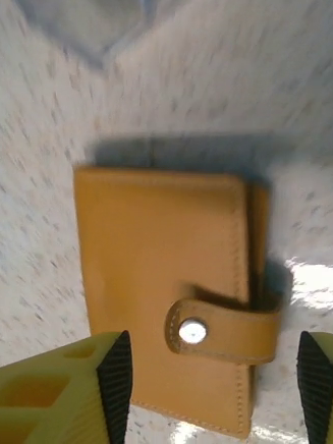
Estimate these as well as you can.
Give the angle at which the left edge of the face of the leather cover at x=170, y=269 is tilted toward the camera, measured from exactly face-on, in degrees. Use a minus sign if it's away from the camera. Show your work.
Normal (right, down, forward): x=-0.51, y=0.29, z=-0.81
Result: -33
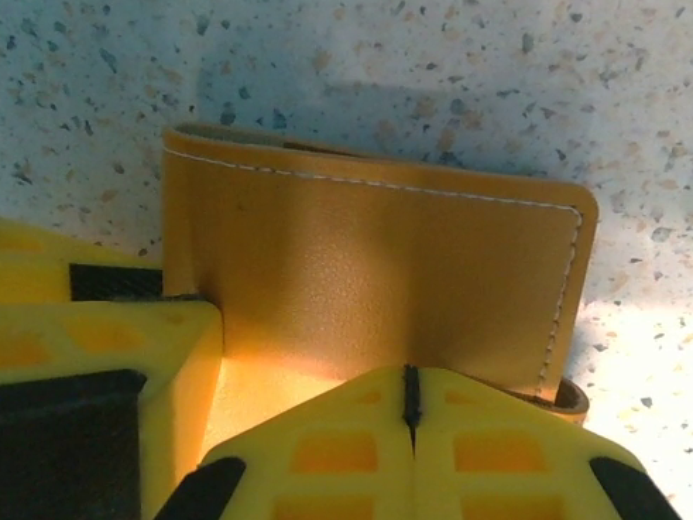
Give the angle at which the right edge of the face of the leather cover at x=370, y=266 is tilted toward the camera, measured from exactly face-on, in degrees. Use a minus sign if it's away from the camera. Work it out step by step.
Normal (right, down, forward): x=-0.20, y=0.41, z=-0.89
Result: 10
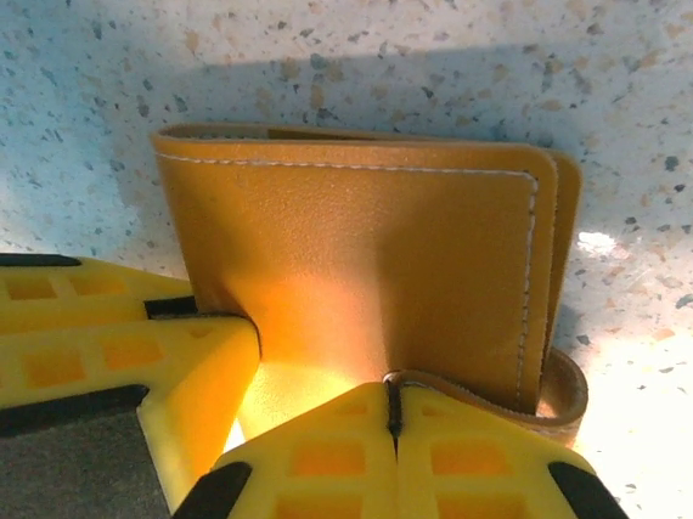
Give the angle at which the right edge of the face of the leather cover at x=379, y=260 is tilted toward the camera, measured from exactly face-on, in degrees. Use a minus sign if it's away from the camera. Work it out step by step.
Normal (right, down, forward): x=-0.37, y=0.52, z=-0.77
Result: 22
